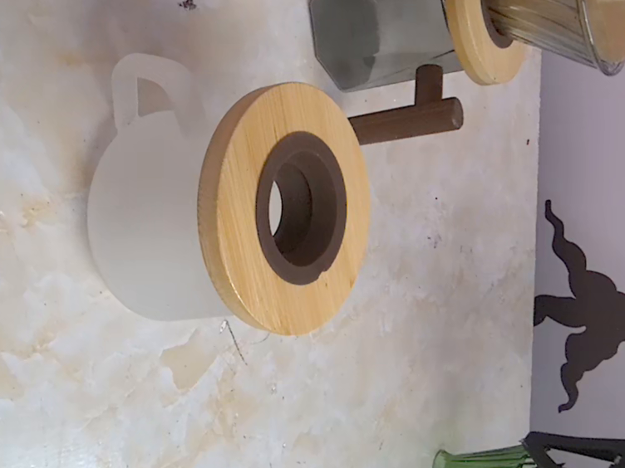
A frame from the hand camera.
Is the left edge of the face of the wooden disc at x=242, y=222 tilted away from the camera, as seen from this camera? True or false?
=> false
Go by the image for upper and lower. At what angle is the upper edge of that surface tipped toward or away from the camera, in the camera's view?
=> 3 deg toward
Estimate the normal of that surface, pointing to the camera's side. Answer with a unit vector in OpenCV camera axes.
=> x=0.79, y=0.04, z=-0.61
